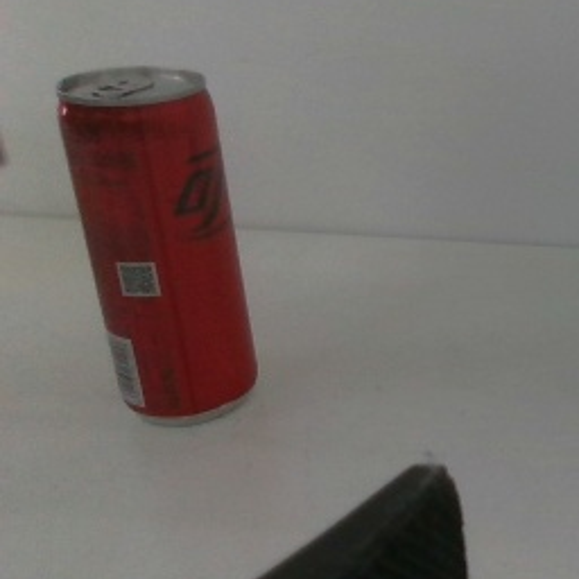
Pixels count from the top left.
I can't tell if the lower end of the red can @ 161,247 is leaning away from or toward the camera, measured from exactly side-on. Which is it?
away
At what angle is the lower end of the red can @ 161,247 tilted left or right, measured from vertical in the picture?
10 deg right
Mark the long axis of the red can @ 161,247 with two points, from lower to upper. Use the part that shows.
192,422 and 130,67
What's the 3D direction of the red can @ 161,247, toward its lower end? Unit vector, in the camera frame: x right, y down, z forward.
x=0.11, y=0.91, z=0.39
